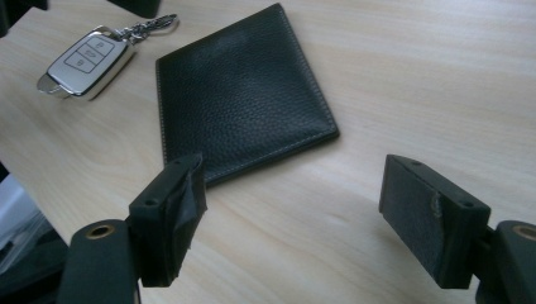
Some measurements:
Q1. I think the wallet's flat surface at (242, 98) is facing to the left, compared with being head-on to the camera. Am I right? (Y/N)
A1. Y

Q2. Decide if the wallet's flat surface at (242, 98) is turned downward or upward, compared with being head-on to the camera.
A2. upward

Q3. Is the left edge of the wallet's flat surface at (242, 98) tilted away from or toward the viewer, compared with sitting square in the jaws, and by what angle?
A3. 20 degrees away from the viewer

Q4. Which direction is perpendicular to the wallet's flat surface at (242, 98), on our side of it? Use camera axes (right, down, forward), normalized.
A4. [-0.33, -0.42, -0.85]

